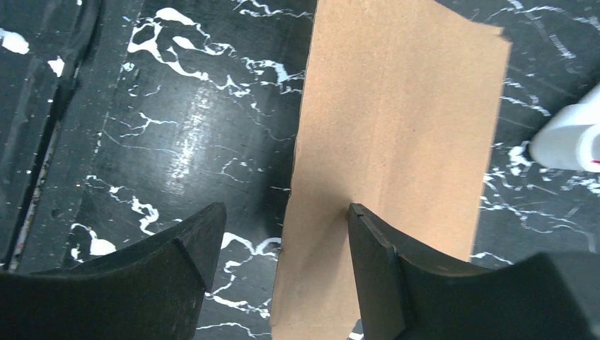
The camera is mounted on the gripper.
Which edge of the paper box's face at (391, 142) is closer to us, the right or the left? The left edge.
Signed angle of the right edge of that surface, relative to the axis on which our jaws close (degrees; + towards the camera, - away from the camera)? -23
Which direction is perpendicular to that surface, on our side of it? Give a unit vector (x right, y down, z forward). x=0.40, y=0.13, z=-0.91
